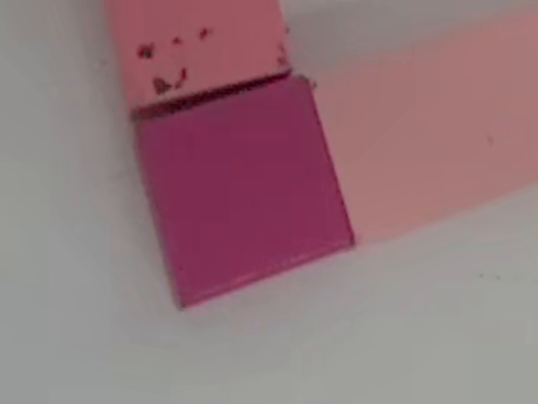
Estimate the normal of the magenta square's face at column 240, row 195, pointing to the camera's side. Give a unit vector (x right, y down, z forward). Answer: (0.13, -0.12, -0.99)
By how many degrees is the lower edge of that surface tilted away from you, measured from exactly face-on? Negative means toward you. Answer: -7
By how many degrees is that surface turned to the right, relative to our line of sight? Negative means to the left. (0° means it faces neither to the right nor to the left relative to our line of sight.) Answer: 6
